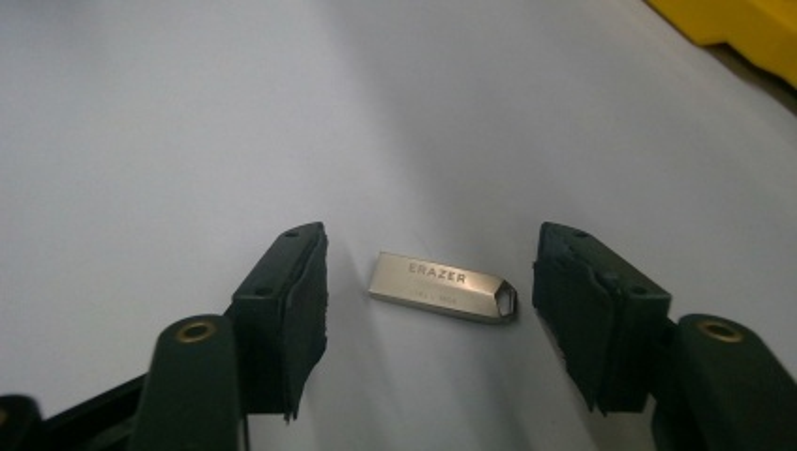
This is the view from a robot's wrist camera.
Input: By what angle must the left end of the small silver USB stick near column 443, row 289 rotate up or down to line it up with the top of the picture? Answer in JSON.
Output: {"turn": "down", "degrees": 14}
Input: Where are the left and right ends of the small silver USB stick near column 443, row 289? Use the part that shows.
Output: column 372, row 272 and column 517, row 307
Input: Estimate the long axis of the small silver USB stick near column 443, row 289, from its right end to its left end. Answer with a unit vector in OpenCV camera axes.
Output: (-0.97, -0.22, 0.14)
